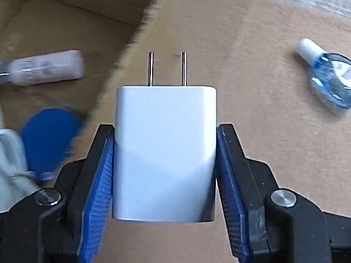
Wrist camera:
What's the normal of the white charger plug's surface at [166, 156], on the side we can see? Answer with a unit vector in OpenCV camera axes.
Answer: x=0.00, y=-0.03, z=-1.00
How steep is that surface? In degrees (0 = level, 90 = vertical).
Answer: 18 degrees
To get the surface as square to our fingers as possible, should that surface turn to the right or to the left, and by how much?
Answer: Turn it right by 2 degrees
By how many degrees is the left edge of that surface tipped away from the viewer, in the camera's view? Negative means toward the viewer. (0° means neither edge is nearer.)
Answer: 2
